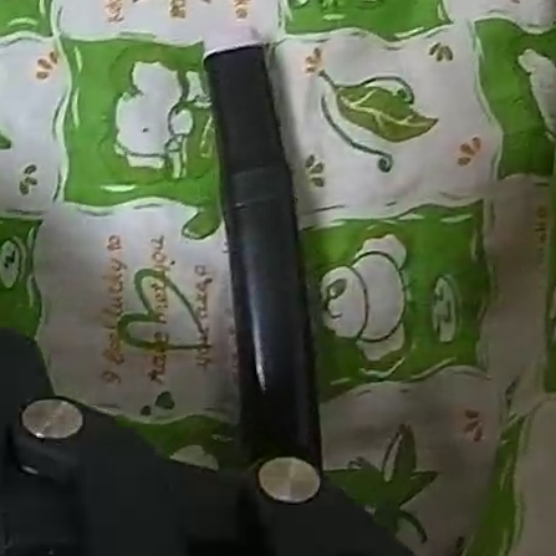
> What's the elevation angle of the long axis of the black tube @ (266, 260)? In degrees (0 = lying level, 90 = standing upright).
1°
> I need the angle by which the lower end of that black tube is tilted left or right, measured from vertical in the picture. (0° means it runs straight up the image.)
6° right
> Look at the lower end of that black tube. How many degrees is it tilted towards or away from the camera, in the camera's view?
8° towards the camera
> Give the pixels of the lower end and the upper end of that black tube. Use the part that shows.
(280, 473) and (233, 47)
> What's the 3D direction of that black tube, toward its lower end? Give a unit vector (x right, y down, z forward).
x=0.13, y=0.98, z=-0.11
